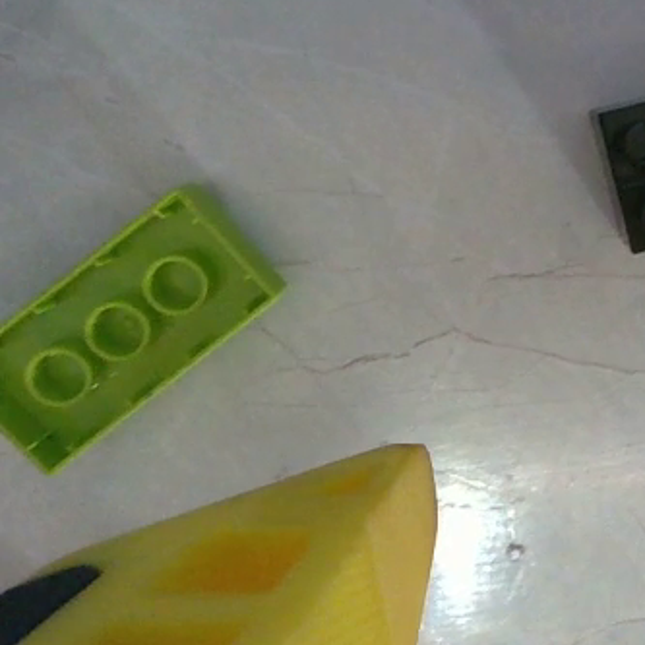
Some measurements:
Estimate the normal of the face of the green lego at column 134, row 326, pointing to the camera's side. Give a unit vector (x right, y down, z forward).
[-0.24, 0.27, -0.93]
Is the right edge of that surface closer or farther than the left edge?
Closer.
